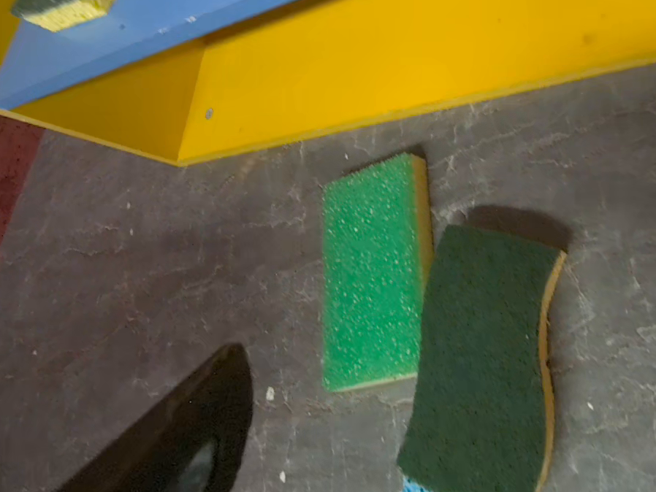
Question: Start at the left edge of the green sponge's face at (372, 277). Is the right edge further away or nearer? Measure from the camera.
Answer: nearer

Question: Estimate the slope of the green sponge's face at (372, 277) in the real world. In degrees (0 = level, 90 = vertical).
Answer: 1°

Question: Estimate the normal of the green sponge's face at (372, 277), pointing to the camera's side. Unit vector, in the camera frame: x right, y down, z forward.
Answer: (-0.68, -0.16, -0.72)

